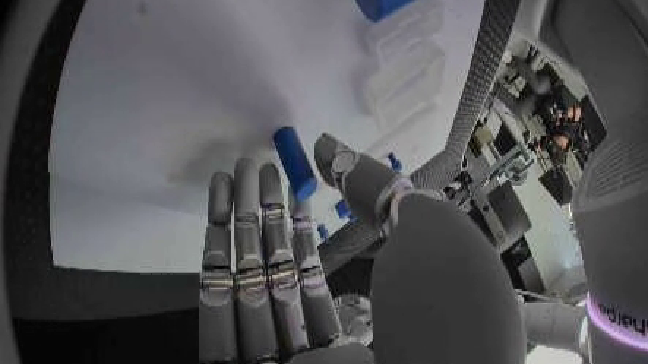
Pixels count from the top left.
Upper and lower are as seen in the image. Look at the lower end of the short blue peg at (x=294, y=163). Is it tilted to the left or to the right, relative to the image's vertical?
To the right
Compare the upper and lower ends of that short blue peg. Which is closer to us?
The lower end
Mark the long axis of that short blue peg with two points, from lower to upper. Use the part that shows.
(x=308, y=198) and (x=281, y=128)
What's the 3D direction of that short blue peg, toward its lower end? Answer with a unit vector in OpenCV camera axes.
[0.43, 0.79, -0.44]
